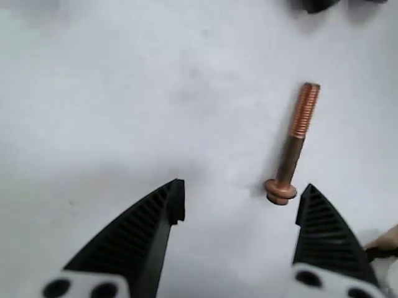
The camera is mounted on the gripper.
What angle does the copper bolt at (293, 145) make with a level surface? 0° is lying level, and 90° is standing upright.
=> 4°
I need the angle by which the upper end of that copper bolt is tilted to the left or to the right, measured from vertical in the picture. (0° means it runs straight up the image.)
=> 16° right
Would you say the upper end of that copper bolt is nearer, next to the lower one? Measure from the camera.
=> yes
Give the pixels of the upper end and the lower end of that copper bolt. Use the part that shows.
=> (311, 83) and (276, 204)
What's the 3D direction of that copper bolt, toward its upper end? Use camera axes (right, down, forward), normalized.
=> x=0.13, y=-0.91, z=-0.39
